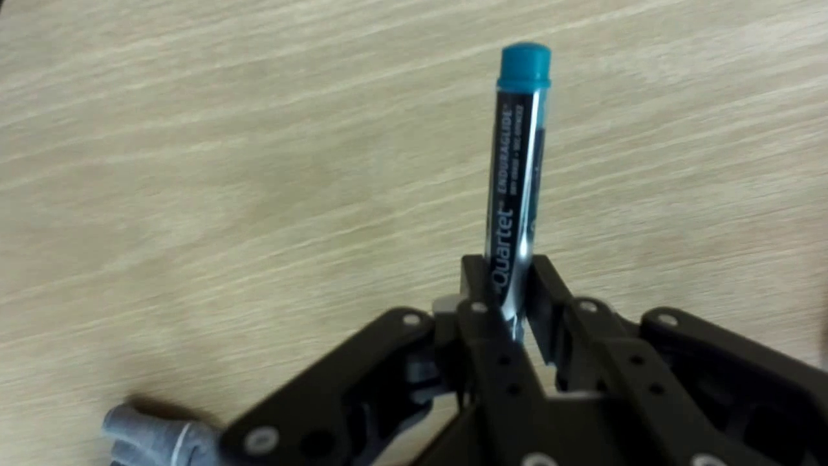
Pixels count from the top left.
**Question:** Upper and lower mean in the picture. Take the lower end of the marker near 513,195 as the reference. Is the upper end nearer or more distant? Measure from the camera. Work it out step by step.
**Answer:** Ends: upper 524,43; lower 503,339
Axis, lower to upper (right, down, forward): (0.00, -0.95, -0.32)
Result: Nearer.

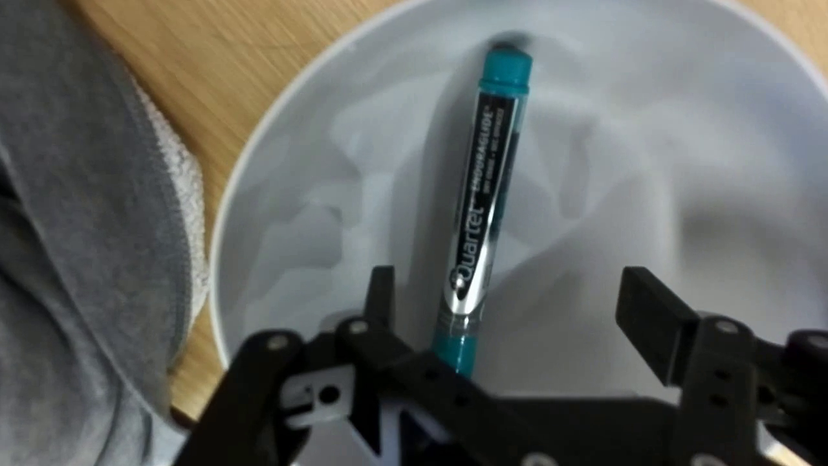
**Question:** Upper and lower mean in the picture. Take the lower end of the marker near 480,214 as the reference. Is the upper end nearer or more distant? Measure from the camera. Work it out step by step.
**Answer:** Ends: upper 509,48; lower 451,373
Axis, lower to upper (right, down, forward): (0.10, -0.90, -0.42)
Result: Nearer.

